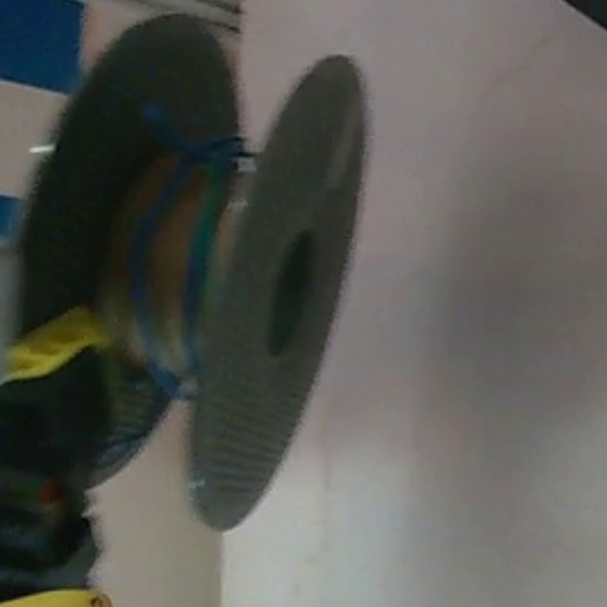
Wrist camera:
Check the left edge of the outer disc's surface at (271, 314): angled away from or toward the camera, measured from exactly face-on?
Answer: Toward
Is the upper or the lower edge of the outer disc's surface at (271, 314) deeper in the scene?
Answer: The lower edge
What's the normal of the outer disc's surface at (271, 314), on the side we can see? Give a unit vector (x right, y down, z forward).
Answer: x=0.93, y=0.24, z=-0.28
